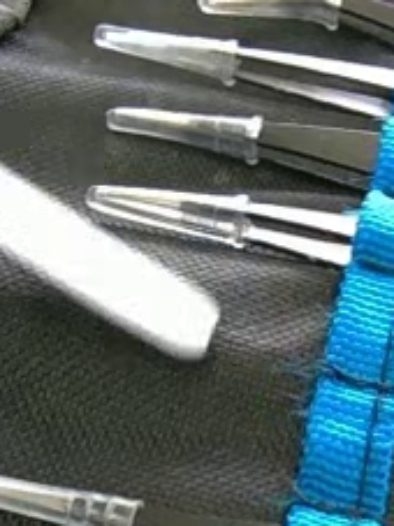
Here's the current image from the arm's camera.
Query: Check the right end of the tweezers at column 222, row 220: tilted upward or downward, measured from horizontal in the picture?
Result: Down.
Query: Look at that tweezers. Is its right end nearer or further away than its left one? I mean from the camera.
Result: Nearer.
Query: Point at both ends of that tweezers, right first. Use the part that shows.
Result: column 354, row 240 and column 86, row 200
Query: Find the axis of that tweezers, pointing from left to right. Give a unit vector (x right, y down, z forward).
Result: [0.97, 0.13, -0.22]
